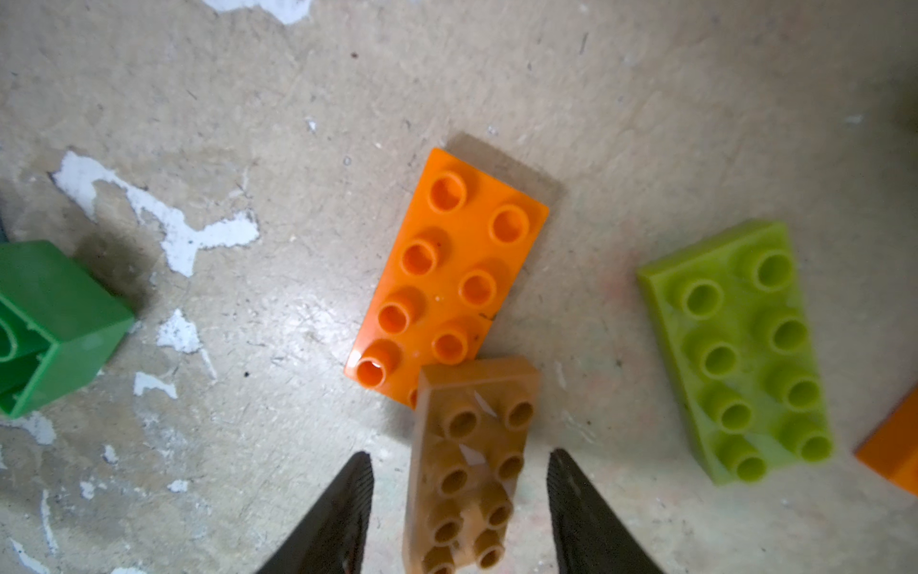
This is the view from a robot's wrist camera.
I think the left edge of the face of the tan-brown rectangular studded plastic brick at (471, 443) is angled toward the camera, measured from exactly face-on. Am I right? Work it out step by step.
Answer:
Normal (right, down, forward): x=0.21, y=0.26, z=-0.94
Result: yes
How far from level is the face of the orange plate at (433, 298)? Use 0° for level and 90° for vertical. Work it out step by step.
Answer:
Normal (right, down, forward): x=-0.09, y=0.26, z=-0.96
Up: x=-0.07, y=0.26, z=-0.96
Result: 1°
